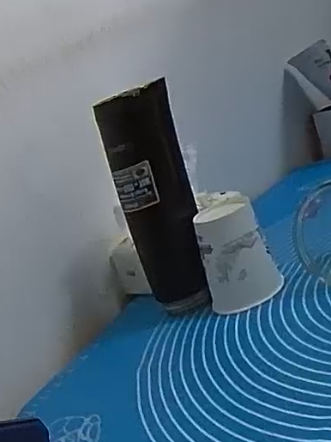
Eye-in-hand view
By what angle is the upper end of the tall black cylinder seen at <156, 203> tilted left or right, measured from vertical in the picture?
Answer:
15° left
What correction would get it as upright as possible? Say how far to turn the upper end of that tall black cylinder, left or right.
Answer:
turn it 3° left
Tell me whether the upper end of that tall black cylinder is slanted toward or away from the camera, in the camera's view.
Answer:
toward
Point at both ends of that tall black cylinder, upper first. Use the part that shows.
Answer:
<131, 88> and <191, 317>
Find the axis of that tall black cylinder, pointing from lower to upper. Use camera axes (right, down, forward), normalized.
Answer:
(-0.31, -0.92, -0.23)
